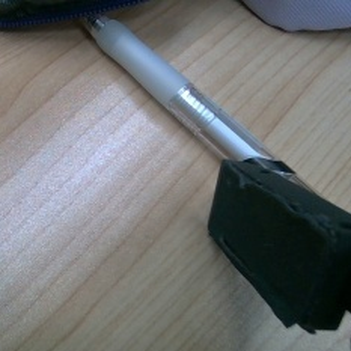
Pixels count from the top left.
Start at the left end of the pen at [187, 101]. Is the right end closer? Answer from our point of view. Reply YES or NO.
YES
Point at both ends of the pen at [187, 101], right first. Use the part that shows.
[297, 195] and [87, 18]
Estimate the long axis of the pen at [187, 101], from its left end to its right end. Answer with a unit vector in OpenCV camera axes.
[0.70, 0.71, -0.10]
